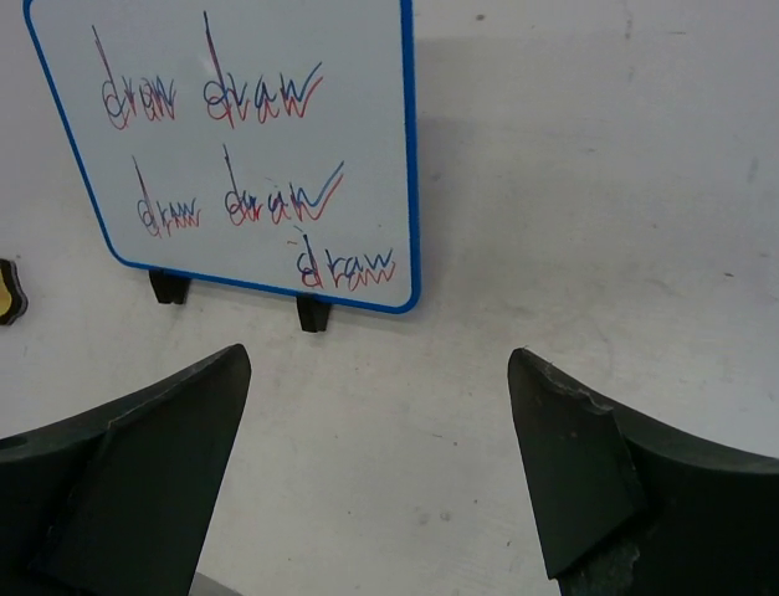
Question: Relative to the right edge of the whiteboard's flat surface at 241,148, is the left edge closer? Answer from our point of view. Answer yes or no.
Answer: no

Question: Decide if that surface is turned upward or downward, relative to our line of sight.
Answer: down

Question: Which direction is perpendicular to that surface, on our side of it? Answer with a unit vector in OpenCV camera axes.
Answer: (-0.40, 0.45, -0.79)

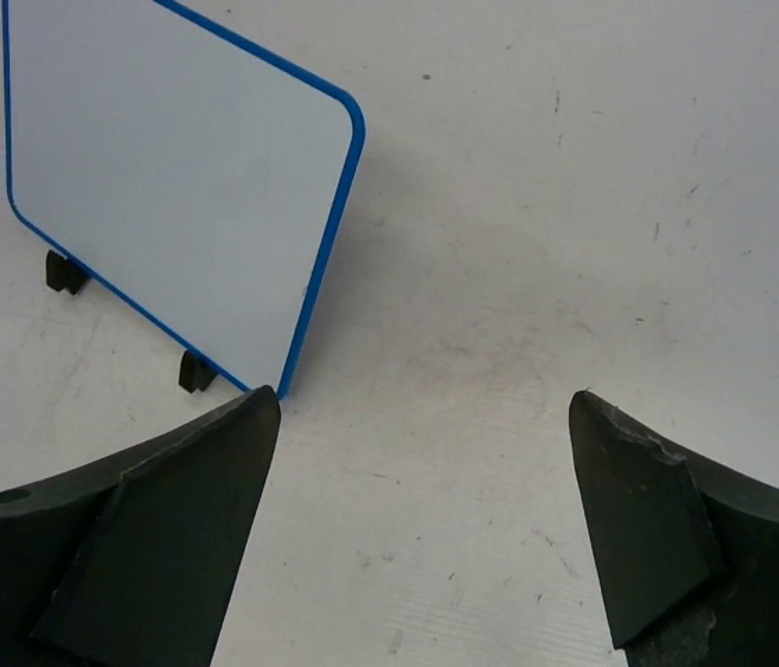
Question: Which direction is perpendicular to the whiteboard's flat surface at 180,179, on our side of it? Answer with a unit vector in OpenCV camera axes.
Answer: (-0.52, 0.30, -0.80)

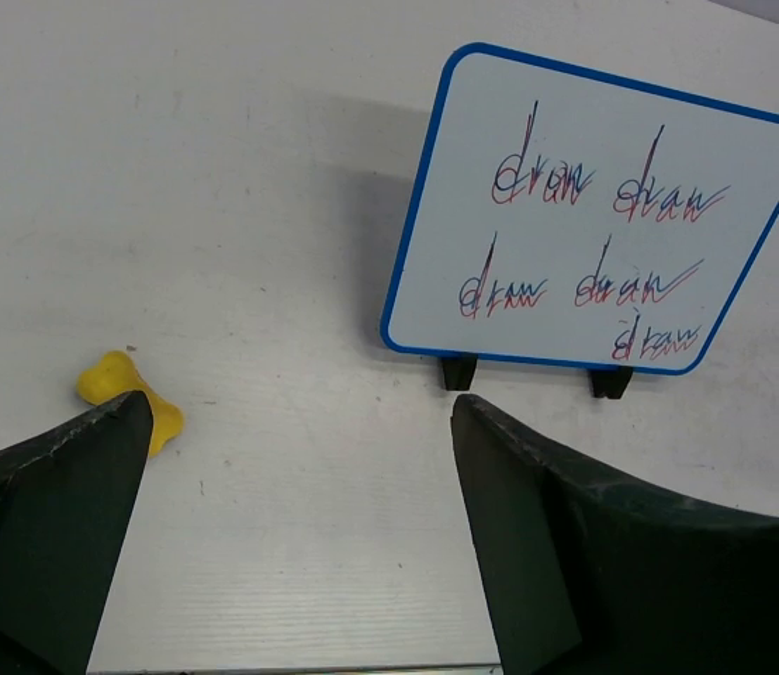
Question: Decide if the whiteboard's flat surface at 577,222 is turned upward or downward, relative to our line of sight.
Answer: down

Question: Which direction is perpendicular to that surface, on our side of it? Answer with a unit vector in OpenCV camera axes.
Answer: (0.29, 0.43, -0.85)

